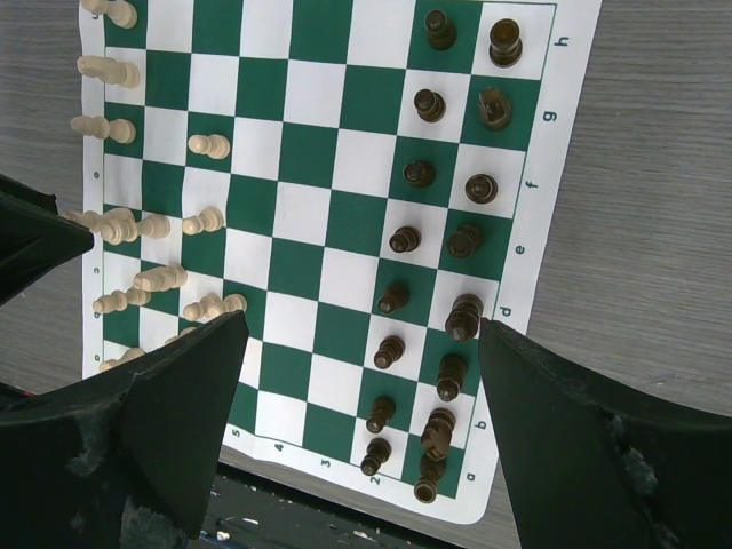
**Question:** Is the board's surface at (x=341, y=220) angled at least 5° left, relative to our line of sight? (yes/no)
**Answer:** Yes

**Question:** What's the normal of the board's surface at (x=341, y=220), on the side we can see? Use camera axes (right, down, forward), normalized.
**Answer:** [-0.31, 0.17, -0.94]

